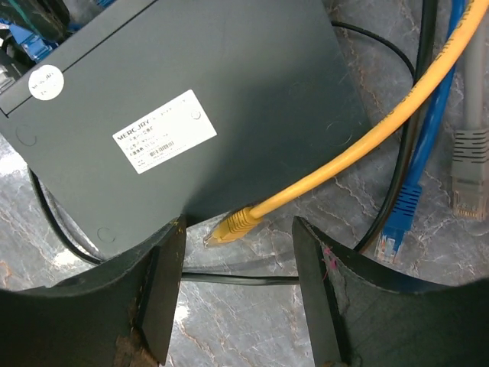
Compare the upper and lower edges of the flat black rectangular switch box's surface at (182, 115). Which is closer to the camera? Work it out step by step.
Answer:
Normal (right, down, forward): x=-0.17, y=0.38, z=-0.91
Result: upper
